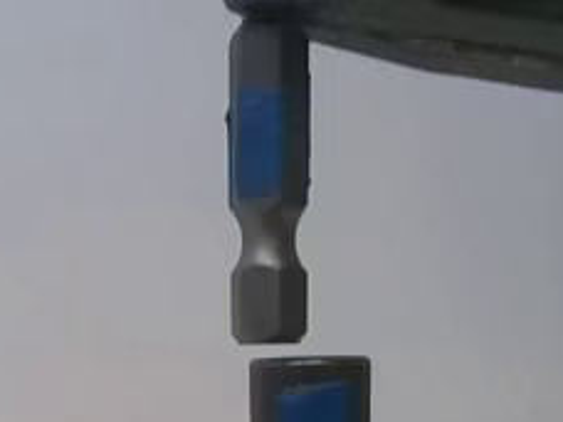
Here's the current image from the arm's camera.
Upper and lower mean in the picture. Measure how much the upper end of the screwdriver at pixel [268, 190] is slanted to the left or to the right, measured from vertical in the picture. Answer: 0°.
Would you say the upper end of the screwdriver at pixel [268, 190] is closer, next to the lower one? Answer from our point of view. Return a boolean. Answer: False
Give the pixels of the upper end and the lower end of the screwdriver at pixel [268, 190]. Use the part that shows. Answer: [269, 18] and [267, 344]
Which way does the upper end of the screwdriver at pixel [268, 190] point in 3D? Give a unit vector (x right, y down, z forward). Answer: (-0.01, -0.85, 0.52)
